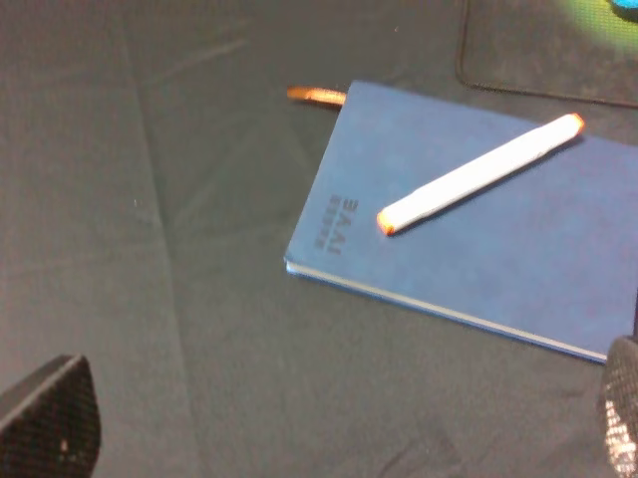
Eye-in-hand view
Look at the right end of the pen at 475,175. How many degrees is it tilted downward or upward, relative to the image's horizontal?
up by 27 degrees
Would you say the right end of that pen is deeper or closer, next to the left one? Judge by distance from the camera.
deeper
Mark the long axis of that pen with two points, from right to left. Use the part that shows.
583,120 and 378,225
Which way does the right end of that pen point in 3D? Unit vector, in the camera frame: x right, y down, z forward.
[0.88, -0.45, 0.18]
